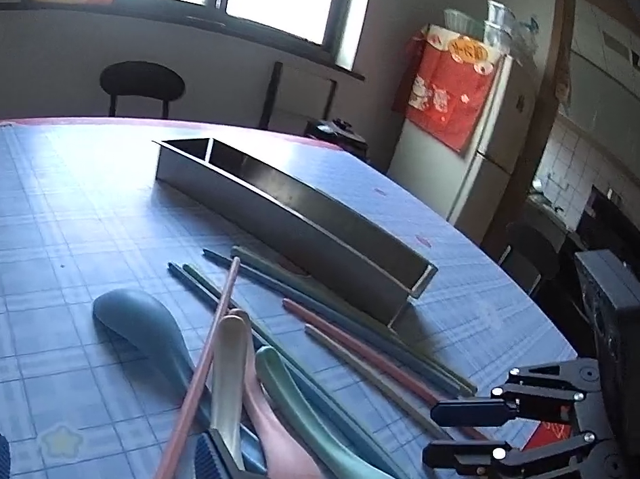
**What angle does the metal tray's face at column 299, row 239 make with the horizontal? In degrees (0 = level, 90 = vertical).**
82 degrees

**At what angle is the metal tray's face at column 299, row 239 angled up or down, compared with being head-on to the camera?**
21 degrees down

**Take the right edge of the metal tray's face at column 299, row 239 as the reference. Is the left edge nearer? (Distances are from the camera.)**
no

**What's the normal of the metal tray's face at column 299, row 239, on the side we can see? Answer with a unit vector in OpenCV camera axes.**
[-0.48, 0.31, -0.82]

